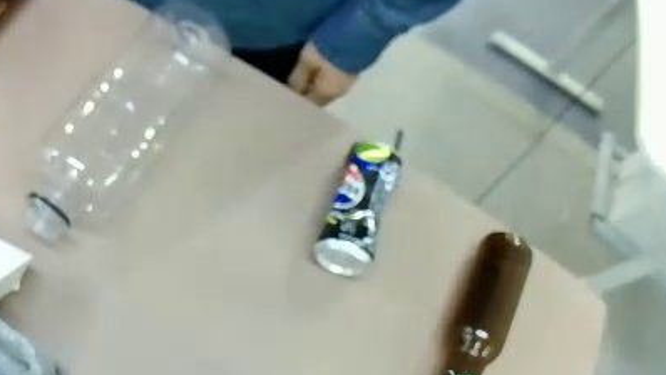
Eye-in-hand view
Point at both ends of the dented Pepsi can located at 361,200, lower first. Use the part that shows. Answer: 333,272 and 388,128
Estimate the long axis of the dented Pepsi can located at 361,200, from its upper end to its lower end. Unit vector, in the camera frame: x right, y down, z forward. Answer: [-0.33, 0.79, -0.51]
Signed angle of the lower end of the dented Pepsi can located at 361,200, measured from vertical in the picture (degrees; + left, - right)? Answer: 21
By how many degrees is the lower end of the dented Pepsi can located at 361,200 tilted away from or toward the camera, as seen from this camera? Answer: Toward by 31 deg.
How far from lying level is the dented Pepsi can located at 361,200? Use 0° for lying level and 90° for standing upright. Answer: 1 deg.
